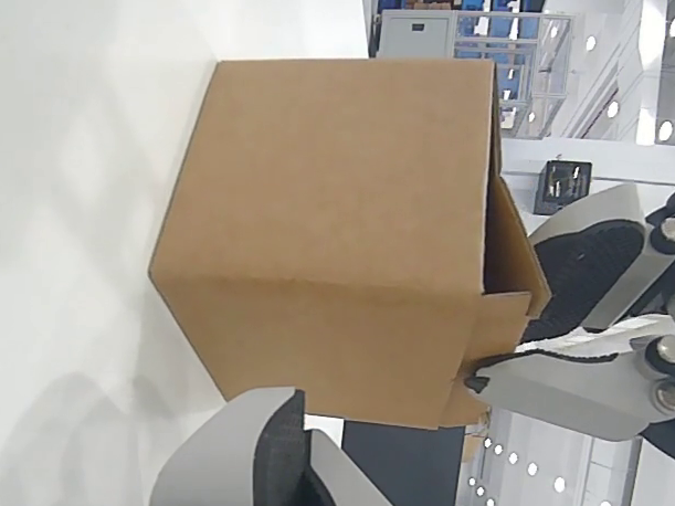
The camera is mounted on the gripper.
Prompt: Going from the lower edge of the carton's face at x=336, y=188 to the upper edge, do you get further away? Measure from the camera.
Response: yes

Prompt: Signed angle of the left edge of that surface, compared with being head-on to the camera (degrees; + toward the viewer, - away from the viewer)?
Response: -5

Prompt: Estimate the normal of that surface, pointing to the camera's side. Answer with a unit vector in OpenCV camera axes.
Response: (-0.05, -0.64, -0.77)

